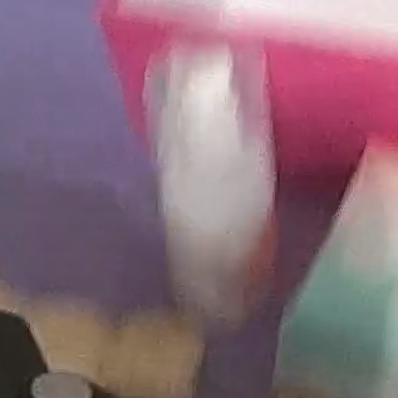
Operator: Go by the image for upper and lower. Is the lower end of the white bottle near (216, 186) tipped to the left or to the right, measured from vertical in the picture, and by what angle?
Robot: 5° right
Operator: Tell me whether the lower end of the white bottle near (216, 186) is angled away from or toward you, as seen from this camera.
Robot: Away
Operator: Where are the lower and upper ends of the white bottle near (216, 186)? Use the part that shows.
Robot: (223, 326) and (200, 46)
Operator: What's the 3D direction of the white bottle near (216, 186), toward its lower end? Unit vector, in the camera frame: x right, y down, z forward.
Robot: (0.10, 0.82, 0.57)
